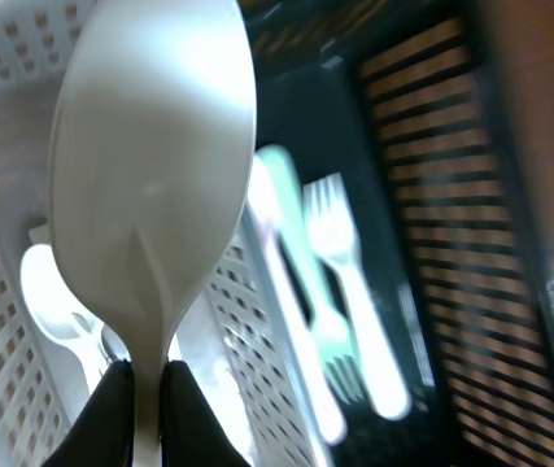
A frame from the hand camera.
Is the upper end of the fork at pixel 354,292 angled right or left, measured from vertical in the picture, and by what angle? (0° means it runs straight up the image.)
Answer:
20° left
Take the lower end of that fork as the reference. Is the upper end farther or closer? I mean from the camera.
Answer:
closer
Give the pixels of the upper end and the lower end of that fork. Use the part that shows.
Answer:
313,181 and 400,419
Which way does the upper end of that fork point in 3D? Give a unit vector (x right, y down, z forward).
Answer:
x=-0.34, y=-0.91, z=-0.23
